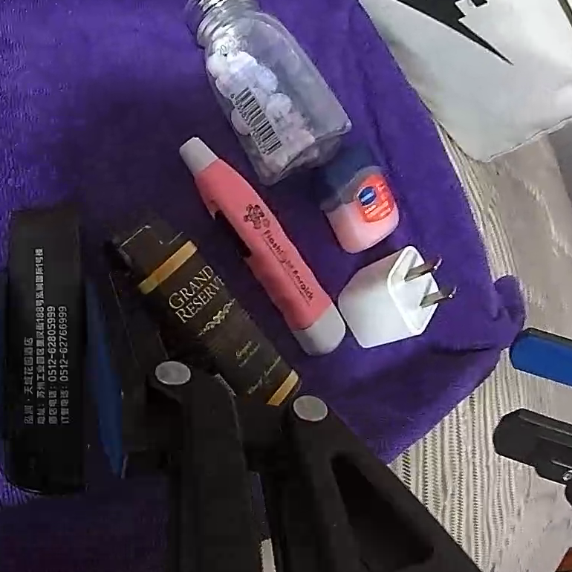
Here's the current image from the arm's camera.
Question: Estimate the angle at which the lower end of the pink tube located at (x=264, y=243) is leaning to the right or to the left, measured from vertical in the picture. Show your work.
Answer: Ends: lower (x=331, y=351); upper (x=190, y=139)
Result: right by 34 degrees

